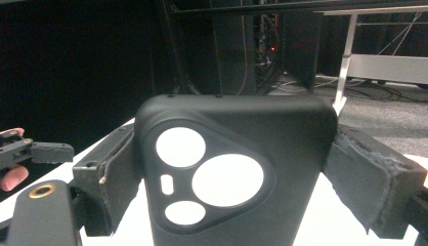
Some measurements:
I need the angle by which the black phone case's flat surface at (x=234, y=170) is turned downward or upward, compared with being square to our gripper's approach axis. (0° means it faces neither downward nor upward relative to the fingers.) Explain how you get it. Normal (right, down, forward): [0.08, 0.36, -0.93]
Fingers: [-0.02, -0.31, 0.95]
Result: Down by 3°
